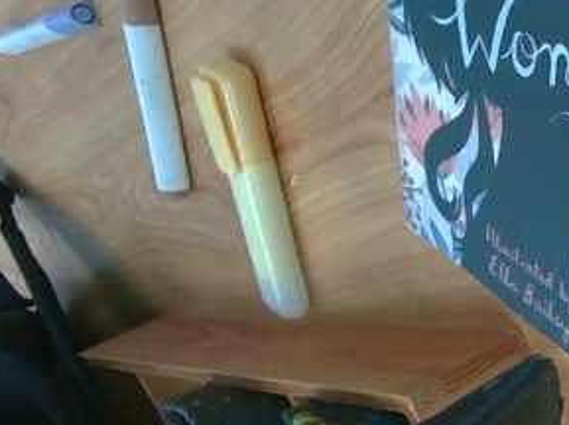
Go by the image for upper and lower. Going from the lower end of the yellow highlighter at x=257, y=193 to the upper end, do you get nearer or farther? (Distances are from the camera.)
Nearer.
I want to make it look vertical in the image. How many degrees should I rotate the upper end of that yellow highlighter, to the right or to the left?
Turn it right by 16°.
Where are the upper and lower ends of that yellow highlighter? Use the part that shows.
x=218, y=61 and x=294, y=317
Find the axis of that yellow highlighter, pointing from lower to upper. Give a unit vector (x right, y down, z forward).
x=-0.20, y=-0.86, z=-0.48
